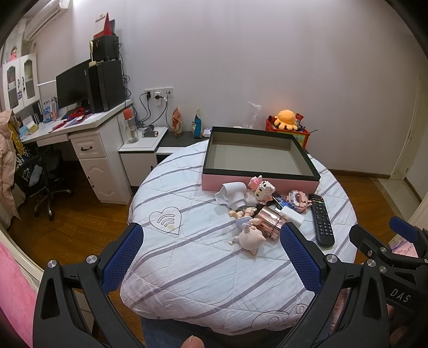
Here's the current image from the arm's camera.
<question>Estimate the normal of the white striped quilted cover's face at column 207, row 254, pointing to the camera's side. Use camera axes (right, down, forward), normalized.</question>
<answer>(0.02, -0.78, -0.63)</answer>
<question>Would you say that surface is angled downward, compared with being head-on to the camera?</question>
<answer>nope</answer>
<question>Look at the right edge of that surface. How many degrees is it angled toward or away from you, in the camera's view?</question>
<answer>0°</answer>
